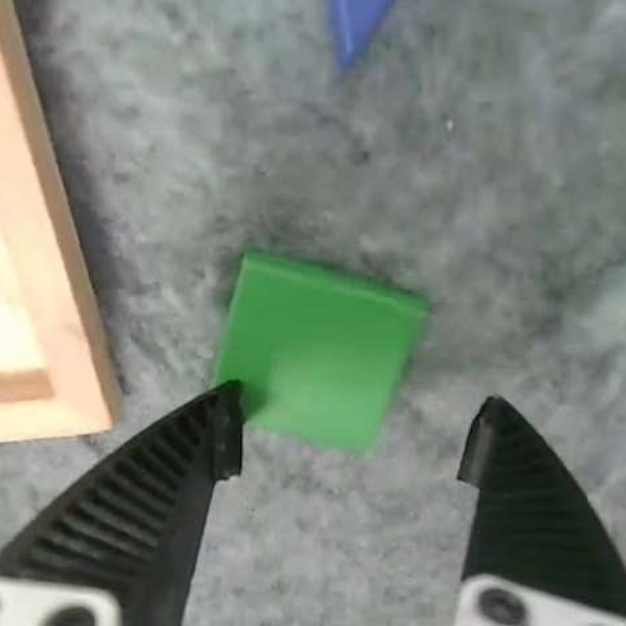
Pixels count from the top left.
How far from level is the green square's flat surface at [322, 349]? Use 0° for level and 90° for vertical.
2°
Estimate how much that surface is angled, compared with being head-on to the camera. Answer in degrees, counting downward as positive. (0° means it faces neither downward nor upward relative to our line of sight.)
29
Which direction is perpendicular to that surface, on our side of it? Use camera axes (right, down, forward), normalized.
(0.00, 0.44, -0.90)
